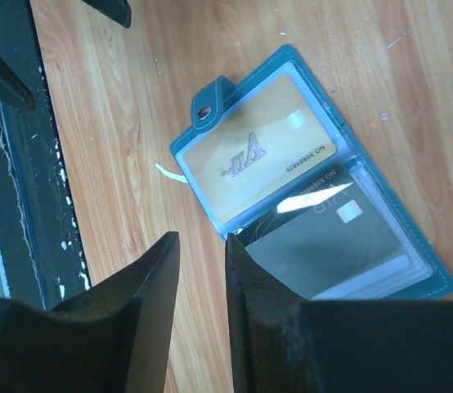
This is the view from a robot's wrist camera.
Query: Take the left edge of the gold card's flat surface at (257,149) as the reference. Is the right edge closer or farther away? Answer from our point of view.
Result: Closer.
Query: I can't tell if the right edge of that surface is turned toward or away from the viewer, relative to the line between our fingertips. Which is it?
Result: Toward.
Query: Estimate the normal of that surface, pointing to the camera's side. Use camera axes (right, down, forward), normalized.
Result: [-0.45, 0.09, -0.89]
